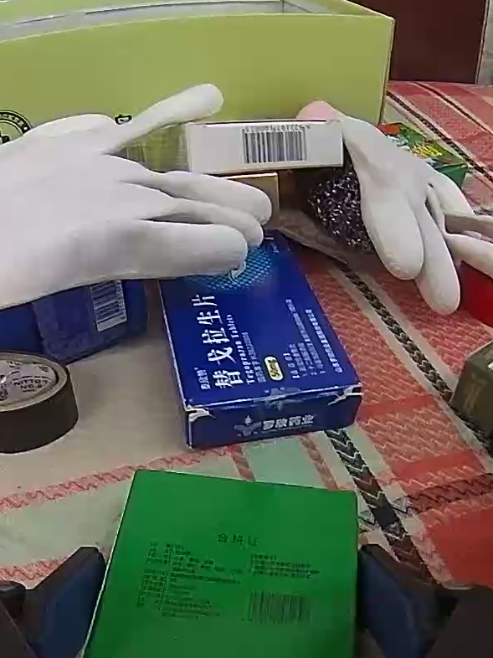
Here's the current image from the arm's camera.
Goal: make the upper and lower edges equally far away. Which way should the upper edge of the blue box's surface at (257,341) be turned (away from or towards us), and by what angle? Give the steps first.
Normal (right, down, forward): [0.04, -0.79, -0.62]
Result: Turn it 51 degrees towards us
